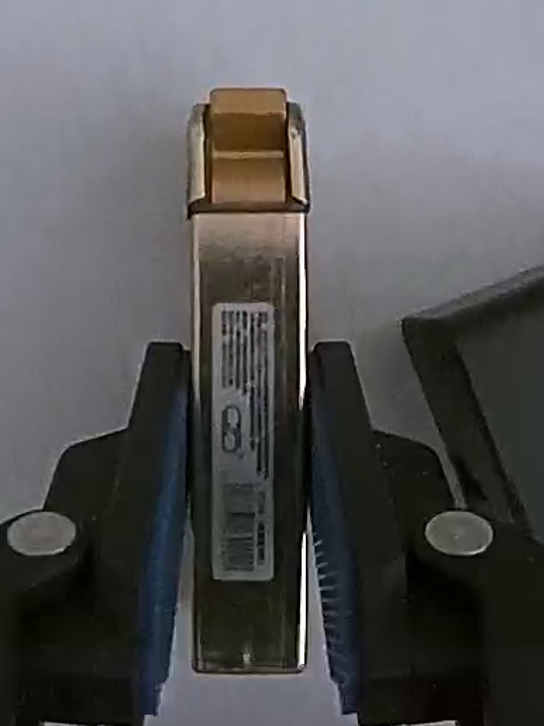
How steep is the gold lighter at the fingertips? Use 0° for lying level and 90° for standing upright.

0 degrees

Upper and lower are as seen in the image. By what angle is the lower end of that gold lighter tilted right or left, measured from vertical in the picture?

0 degrees

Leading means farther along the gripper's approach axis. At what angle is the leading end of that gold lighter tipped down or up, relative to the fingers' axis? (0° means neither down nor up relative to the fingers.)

64 degrees up

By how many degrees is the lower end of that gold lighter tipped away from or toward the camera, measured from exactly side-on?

5 degrees away

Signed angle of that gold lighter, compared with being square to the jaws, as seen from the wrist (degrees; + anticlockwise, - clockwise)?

0

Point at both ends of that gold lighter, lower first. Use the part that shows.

(247, 674) and (249, 89)

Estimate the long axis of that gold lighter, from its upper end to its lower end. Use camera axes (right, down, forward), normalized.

x=0.00, y=1.00, z=0.06

